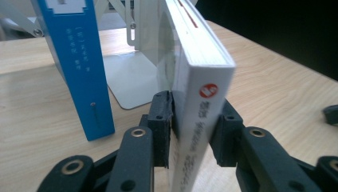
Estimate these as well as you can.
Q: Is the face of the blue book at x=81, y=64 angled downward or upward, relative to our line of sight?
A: down
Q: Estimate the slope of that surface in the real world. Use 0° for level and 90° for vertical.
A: 90°
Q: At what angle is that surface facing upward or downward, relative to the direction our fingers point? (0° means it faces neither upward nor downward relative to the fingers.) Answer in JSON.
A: {"direction": "down", "degrees": 27}
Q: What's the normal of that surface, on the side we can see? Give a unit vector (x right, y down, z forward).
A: [0.48, 0.62, -0.62]
